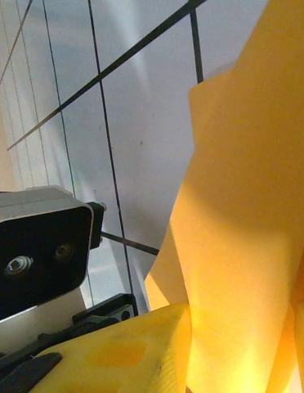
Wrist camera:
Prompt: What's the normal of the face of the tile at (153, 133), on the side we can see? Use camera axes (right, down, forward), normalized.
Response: [-0.89, 0.16, -0.43]

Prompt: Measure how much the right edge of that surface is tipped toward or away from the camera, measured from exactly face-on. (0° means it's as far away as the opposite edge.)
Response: 63° toward

